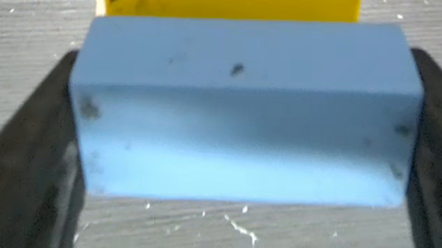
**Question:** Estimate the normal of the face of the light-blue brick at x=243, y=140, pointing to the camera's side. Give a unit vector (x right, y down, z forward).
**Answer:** [-0.08, 0.77, -0.63]

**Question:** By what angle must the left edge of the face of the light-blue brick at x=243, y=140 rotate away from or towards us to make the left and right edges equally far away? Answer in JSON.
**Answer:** {"turn": "towards", "degrees": 4}

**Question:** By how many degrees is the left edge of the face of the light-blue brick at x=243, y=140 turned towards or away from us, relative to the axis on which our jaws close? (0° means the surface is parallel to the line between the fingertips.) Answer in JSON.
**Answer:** {"direction": "away", "degrees": 4}

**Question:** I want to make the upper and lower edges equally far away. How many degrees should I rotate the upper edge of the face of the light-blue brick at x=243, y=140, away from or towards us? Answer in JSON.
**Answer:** {"turn": "away", "degrees": 52}

